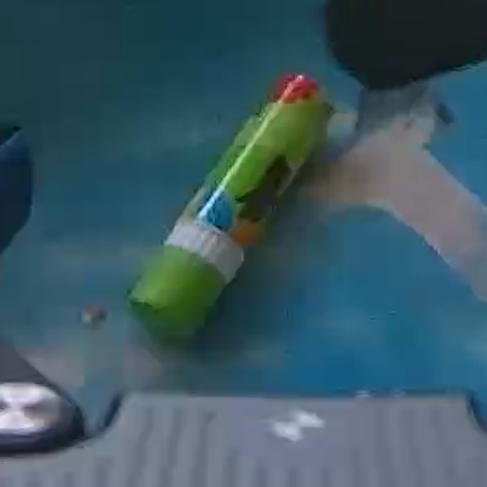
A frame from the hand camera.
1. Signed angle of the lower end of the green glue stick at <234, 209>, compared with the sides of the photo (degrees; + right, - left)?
-32
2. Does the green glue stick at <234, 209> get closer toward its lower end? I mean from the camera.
Yes.
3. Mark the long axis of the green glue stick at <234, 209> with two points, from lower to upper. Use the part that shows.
<152, 336> and <315, 80>
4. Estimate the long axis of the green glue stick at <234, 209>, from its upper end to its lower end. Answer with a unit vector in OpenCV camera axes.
(-0.49, 0.80, -0.36)
